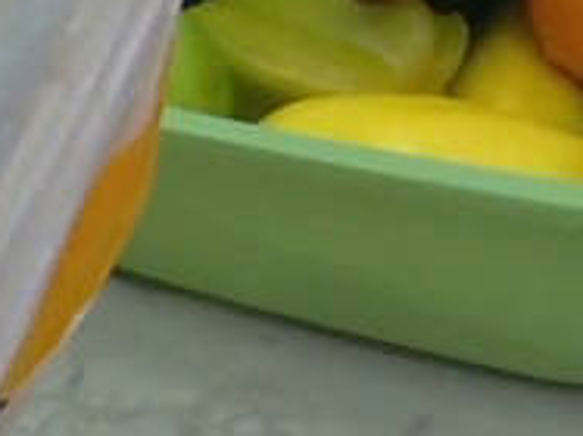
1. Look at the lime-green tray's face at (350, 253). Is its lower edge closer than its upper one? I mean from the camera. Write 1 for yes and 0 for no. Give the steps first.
Normal (right, down, forward): [-0.38, 0.73, -0.57]
Result: 0
